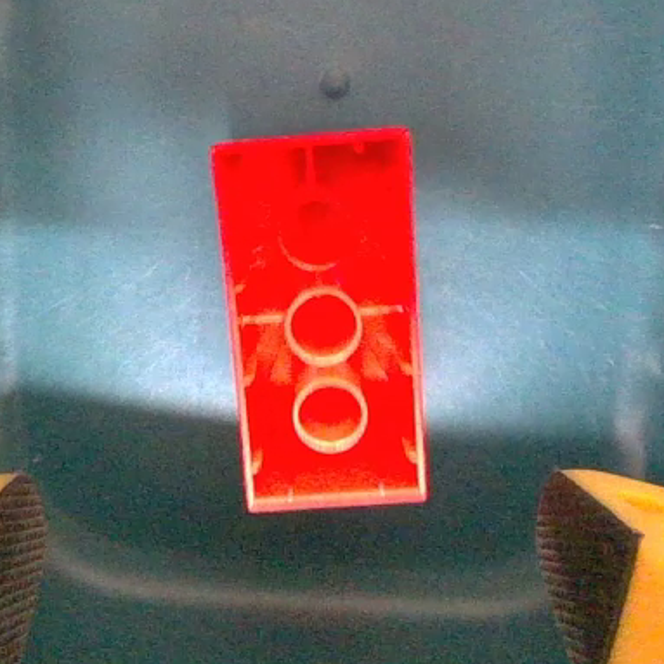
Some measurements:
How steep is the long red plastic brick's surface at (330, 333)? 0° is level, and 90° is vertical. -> 1 degree
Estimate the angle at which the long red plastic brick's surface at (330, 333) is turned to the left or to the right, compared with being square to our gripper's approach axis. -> 0 degrees
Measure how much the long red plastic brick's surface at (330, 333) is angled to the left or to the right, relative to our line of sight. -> to the right by 4 degrees
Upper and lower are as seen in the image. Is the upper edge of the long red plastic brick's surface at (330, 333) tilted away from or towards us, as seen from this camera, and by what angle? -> towards us by 17 degrees
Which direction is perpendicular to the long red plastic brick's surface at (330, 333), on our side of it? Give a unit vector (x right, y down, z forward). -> (0.07, 0.28, -0.96)
